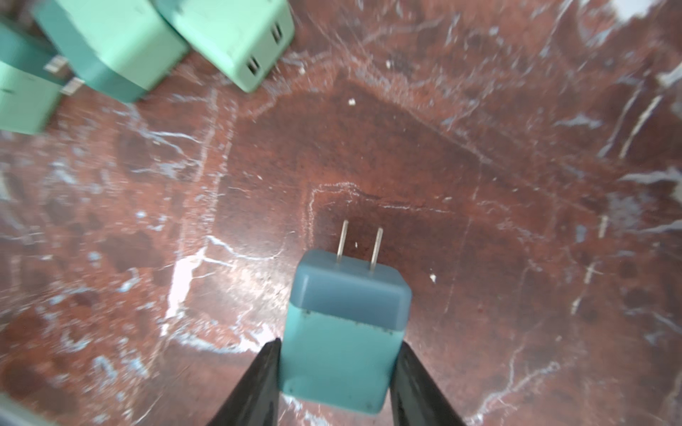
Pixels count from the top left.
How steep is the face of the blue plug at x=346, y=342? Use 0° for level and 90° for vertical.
3°

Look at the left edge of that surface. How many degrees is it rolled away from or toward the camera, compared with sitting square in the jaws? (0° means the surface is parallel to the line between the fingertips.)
1° away from the camera

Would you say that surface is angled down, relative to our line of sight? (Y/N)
Y

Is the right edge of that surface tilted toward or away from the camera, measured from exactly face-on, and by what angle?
2° away from the camera

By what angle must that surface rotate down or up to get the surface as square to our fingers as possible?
Turn it 21° down

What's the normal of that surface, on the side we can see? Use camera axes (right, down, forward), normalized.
x=0.01, y=0.09, z=-1.00

